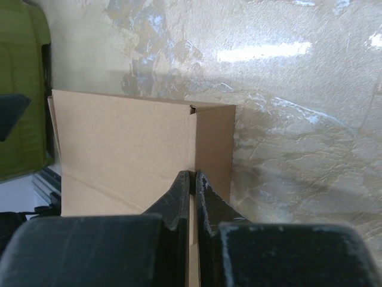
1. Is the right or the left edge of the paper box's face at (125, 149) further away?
left
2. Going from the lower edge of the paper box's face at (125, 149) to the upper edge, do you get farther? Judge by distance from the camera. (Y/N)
N
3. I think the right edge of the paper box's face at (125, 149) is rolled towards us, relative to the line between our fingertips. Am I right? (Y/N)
Y
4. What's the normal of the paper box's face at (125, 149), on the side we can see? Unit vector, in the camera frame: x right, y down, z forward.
[-0.61, 0.18, -0.77]
